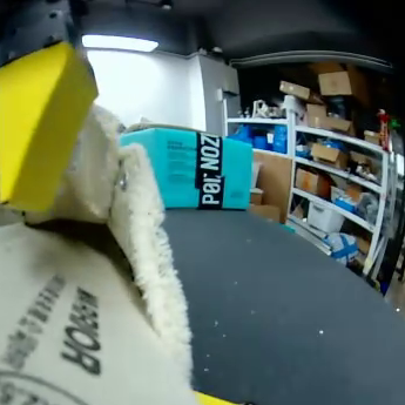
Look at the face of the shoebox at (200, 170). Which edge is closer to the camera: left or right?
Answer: the left edge
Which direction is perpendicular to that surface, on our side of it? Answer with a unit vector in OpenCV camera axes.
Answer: (0.53, 0.24, -0.81)
